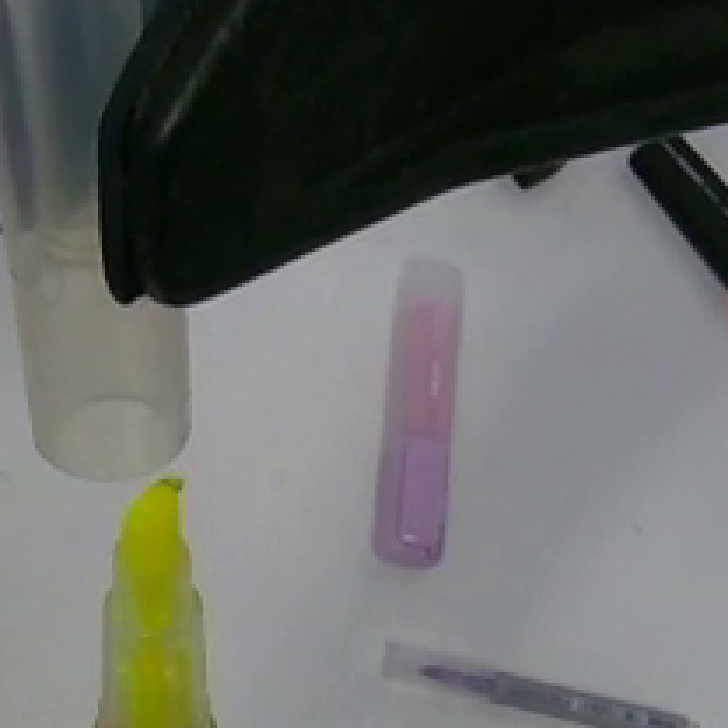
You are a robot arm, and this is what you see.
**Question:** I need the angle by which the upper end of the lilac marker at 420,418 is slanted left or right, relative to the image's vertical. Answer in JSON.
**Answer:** {"direction": "right", "degrees": 4}

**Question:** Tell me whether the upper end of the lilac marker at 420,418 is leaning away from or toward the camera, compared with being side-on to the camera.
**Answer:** away

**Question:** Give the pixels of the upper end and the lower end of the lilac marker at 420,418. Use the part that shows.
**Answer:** 431,261 and 409,567

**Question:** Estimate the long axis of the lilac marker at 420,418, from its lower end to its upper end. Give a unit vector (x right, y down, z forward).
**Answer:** [0.07, -0.83, 0.55]

